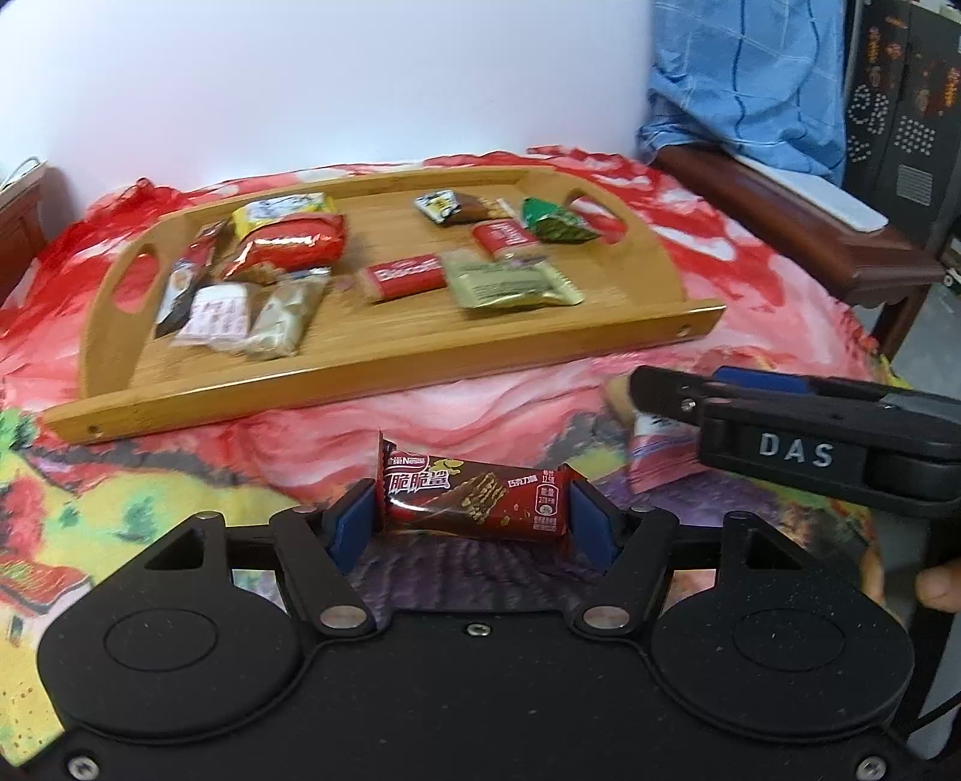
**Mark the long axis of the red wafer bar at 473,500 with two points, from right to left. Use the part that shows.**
572,509 and 373,487

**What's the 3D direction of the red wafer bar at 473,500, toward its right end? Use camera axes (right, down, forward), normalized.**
x=0.99, y=0.11, z=-0.01

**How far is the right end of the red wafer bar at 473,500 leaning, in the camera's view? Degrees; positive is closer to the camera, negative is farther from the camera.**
0

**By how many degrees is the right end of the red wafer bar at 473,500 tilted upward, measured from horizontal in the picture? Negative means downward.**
-7

